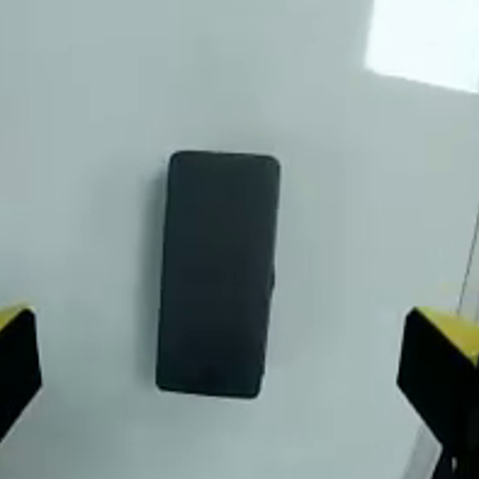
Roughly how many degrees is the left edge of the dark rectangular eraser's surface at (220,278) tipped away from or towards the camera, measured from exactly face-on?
Away by 4 degrees.

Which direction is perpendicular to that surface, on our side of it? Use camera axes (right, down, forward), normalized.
x=-0.04, y=0.07, z=-1.00

